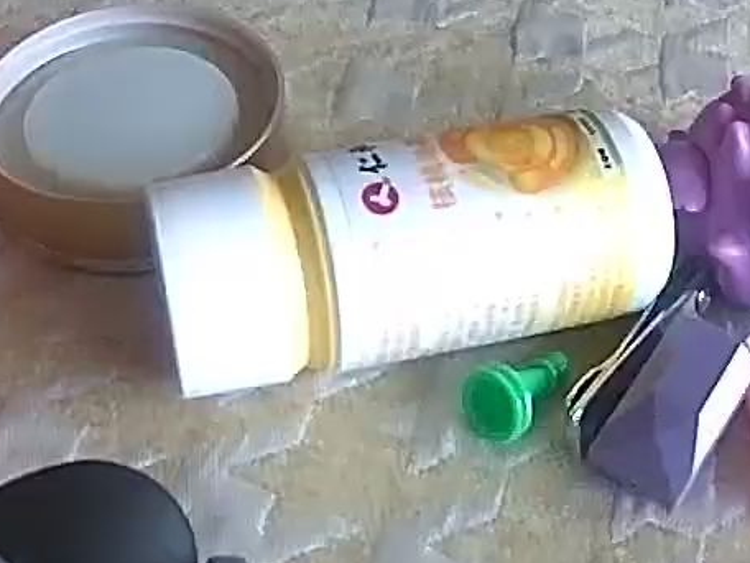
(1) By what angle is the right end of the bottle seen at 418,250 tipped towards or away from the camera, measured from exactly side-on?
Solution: 14 degrees away.
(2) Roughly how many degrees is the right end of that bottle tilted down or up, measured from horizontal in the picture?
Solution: 11 degrees up.
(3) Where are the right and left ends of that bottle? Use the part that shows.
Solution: 672,199 and 162,301
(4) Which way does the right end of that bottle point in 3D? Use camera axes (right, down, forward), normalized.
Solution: (0.96, -0.19, 0.19)
